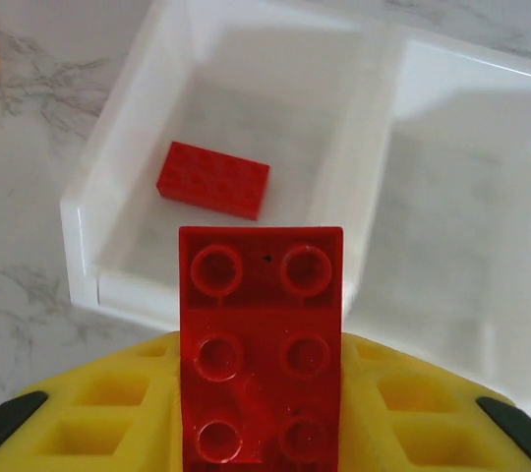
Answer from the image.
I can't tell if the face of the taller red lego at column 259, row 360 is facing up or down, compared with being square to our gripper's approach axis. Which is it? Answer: up
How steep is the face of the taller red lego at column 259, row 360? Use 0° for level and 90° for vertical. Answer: 15°
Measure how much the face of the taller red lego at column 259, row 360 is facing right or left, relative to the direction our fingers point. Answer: 1° left
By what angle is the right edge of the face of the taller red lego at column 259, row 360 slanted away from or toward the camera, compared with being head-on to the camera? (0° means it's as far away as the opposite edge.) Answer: 2° toward
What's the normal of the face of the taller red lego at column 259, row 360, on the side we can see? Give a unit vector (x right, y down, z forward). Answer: (-0.02, -0.02, -1.00)
